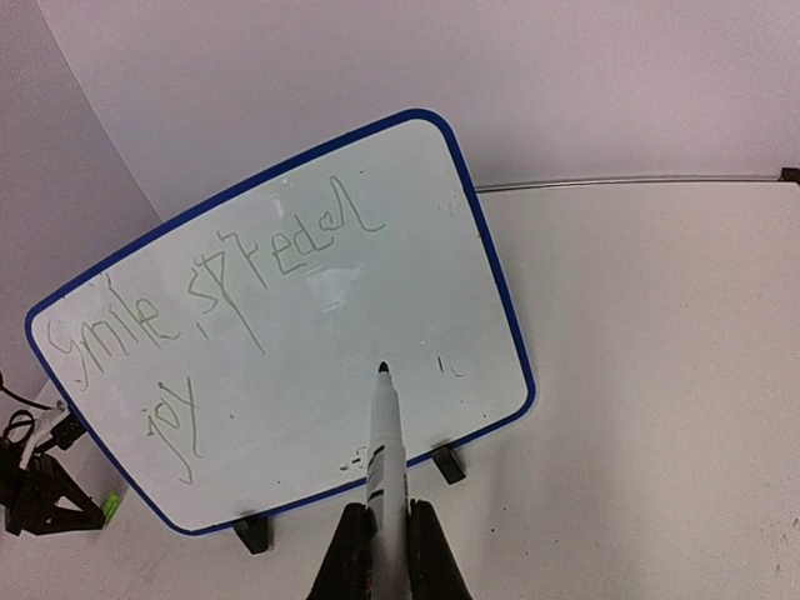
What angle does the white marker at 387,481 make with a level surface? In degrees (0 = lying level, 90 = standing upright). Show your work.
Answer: Ends: lower 389,599; upper 386,363
Axis, upper to lower (right, down, forward): [0.03, 0.46, -0.89]
Up: [-0.29, -0.70, -0.65]
Result: 14°
